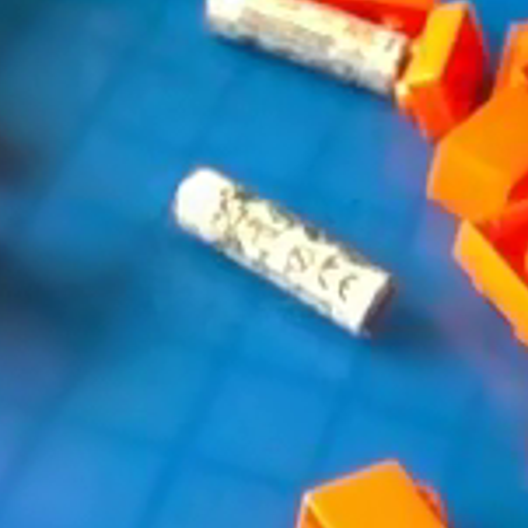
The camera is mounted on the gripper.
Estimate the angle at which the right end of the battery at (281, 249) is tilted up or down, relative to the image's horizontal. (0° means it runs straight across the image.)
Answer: 31 degrees down
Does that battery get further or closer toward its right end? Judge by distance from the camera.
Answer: Closer
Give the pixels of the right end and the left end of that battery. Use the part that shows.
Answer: (381, 310) and (178, 187)
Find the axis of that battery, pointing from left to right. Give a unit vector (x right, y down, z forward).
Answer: (0.80, 0.47, -0.38)
